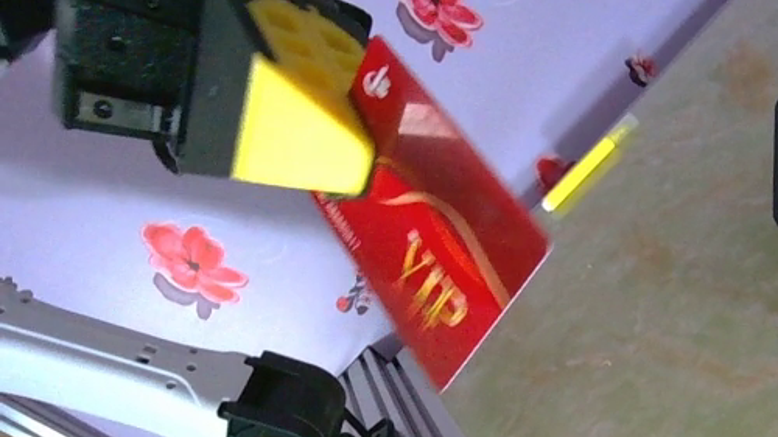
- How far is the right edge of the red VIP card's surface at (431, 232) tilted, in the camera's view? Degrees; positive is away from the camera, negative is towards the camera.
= -47
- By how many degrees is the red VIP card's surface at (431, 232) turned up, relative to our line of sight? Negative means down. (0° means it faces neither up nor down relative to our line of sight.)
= 5
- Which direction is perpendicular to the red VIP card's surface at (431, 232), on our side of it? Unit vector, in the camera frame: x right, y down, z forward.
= x=-0.77, y=-0.06, z=-0.64
